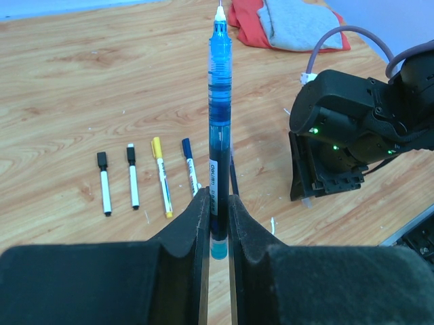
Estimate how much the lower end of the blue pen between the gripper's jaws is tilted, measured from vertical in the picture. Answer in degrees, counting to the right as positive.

0

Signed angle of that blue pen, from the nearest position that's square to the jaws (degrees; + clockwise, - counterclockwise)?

-1

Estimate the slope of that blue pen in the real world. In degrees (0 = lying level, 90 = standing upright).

49 deg

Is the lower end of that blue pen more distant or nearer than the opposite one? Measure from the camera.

more distant

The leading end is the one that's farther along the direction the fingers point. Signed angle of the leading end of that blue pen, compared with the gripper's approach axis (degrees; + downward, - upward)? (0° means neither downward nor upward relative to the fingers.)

-61

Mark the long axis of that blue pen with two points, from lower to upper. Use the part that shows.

219,258 and 220,1

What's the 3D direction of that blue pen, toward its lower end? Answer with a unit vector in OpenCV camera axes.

x=0.00, y=0.93, z=0.36

